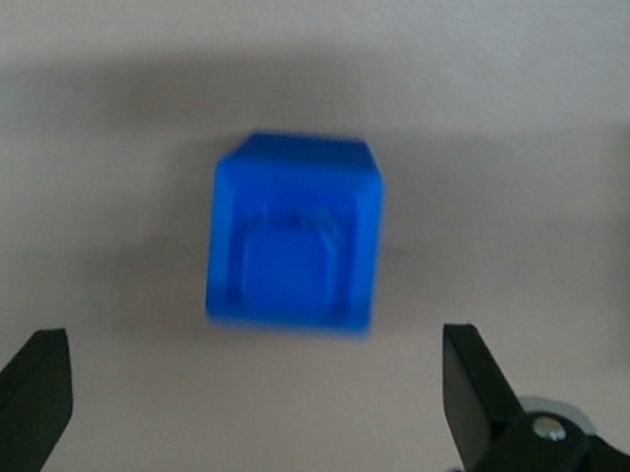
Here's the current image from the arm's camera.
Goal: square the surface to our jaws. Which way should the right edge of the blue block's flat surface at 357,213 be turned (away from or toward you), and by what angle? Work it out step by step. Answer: Normal (right, down, forward): (-0.02, 0.16, -0.99)
Line between the fingertips: (1.00, -0.02, 0.01)
Result: turn it away from me by 2 deg
